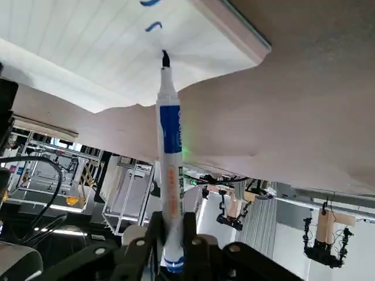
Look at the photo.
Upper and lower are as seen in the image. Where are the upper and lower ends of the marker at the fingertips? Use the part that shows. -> (165, 50) and (176, 272)
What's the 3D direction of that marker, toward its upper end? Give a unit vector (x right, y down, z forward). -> x=-0.03, y=-0.99, z=-0.15
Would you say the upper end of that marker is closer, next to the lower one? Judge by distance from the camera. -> Yes.
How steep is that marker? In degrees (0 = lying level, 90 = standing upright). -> 64 degrees.
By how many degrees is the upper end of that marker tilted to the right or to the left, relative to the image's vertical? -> Left by 3 degrees.
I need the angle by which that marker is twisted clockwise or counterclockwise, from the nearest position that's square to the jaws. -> CCW by 1 degree.
